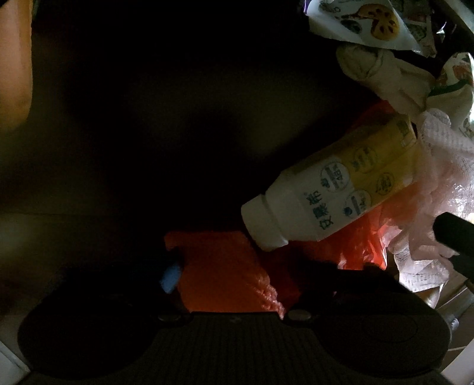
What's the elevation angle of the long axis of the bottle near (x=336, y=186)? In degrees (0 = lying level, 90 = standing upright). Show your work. Ends: right (x=418, y=133); left (x=250, y=235)
Axis, left to right (right, down, forward): x=0.82, y=-0.50, z=-0.27
Up: x=0.11, y=0.36, z=-0.93
Result: 9°
